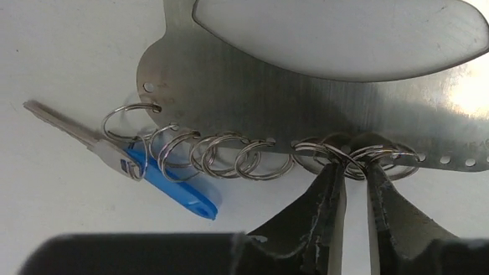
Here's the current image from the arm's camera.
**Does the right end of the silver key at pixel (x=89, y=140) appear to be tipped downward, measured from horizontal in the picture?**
yes

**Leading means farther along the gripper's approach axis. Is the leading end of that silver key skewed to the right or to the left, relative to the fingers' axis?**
left

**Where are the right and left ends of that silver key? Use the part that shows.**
(x=142, y=174) and (x=27, y=100)

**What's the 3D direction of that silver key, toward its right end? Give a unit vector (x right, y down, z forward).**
x=0.80, y=0.60, z=0.03

